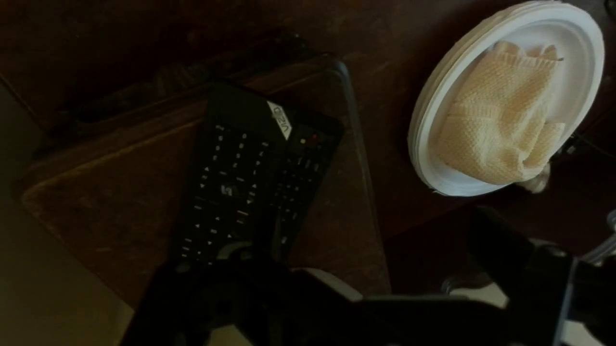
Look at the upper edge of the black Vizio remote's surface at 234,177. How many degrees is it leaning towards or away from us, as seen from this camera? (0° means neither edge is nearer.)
towards us by 31 degrees
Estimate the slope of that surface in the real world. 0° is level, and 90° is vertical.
19 degrees
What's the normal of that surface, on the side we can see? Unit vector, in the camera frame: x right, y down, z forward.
(-0.02, 0.50, -0.86)
